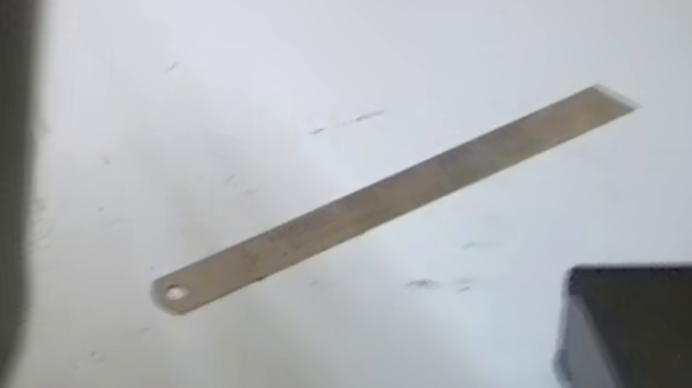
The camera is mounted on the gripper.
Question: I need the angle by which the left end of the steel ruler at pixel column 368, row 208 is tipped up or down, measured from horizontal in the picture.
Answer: 24° down

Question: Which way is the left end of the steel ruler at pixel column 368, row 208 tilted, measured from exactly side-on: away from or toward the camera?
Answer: toward the camera

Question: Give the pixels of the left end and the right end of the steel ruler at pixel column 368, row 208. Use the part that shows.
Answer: column 155, row 303 and column 624, row 92

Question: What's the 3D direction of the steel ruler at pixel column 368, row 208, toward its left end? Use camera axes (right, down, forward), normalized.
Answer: x=-0.78, y=0.39, z=-0.48

